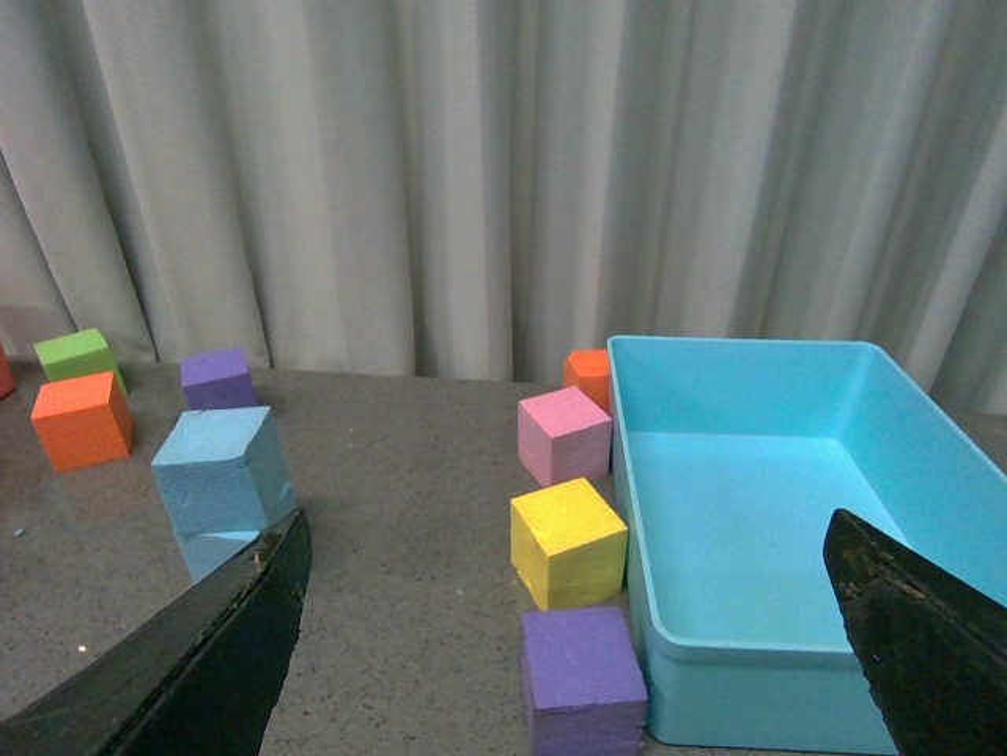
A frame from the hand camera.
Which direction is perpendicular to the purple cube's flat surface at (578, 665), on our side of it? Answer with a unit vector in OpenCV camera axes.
(0.00, -0.87, -0.50)

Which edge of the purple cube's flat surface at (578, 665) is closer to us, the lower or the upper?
the lower edge

